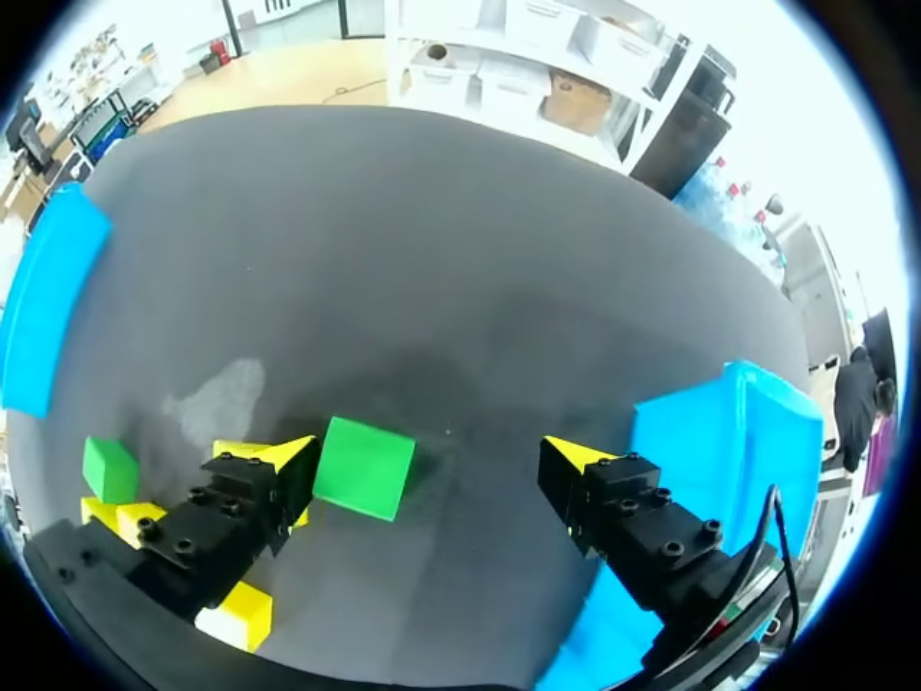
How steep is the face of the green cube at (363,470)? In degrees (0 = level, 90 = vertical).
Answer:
1 deg.
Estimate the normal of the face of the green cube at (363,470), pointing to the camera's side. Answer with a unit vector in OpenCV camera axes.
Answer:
(0.13, -0.29, -0.95)
